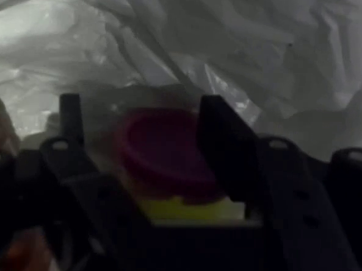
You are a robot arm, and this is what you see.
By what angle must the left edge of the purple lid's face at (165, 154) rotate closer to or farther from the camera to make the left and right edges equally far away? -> turn it farther from the camera by 8 deg
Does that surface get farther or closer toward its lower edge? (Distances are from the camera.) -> closer
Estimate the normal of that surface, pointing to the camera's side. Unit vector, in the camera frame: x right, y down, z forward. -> (0.10, -0.79, -0.60)
